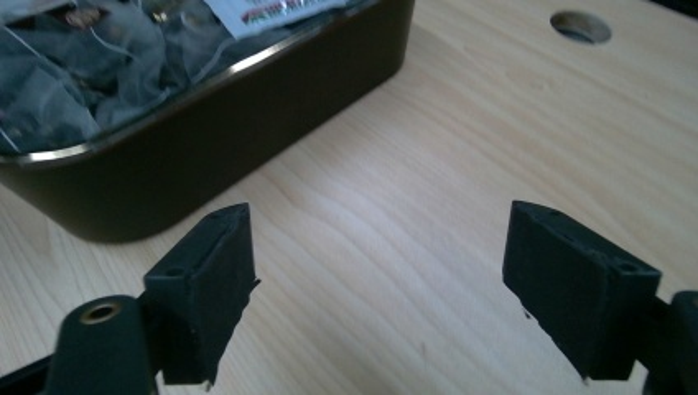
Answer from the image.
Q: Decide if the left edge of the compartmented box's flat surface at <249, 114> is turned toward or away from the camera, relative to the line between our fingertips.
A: Toward.
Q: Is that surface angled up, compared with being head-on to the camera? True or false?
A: False.
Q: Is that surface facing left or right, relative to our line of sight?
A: Right.
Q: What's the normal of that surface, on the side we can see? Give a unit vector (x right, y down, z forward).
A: (0.71, 0.60, -0.37)
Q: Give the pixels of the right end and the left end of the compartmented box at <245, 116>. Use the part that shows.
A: <416, 11> and <52, 235>
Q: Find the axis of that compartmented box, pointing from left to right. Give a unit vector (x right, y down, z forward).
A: (0.71, -0.59, 0.38)
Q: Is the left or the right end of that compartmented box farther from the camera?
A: Right.
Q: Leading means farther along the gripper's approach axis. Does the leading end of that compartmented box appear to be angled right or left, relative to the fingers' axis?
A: Right.
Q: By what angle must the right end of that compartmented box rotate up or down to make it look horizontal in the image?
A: Turn it 32 degrees down.
